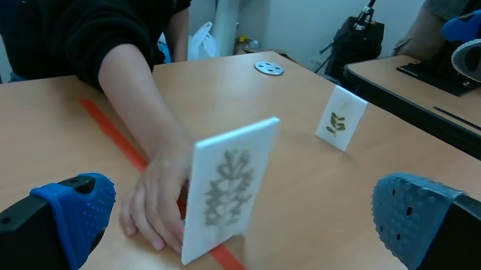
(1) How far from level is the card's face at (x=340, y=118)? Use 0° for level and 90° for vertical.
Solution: 89°
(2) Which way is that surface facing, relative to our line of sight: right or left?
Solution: left
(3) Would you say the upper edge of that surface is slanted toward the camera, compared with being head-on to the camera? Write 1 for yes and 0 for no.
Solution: 1
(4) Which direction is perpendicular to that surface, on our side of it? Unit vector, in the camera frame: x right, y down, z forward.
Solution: x=-0.64, y=0.29, z=-0.71
